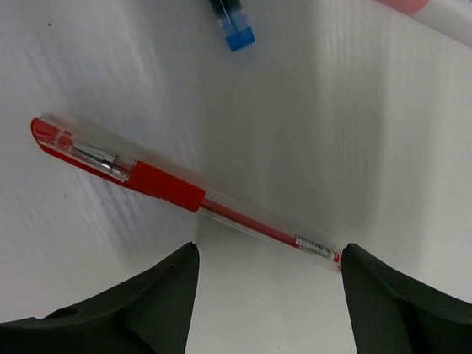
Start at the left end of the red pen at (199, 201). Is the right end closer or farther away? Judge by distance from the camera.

Farther away

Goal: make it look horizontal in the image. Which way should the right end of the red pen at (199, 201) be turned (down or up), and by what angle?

Turn it 22 deg up

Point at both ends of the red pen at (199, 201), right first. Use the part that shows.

(342, 259) and (27, 130)

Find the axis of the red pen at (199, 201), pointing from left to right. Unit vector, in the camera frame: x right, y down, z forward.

[0.89, 0.40, 0.23]

